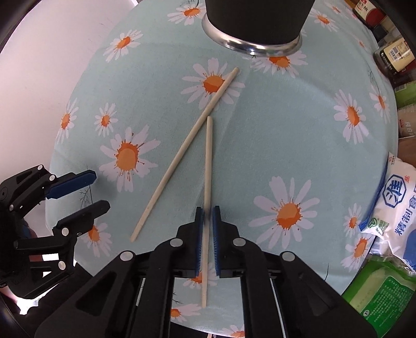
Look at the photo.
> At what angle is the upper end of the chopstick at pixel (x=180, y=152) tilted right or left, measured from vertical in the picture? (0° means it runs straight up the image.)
right by 31°
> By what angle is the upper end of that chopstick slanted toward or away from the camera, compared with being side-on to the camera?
toward by 4°
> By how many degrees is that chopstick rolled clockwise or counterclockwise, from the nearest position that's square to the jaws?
clockwise by 32°
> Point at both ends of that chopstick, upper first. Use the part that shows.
(x=237, y=68) and (x=132, y=242)
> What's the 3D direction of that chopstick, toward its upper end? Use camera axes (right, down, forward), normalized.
[0.53, -0.85, -0.05]
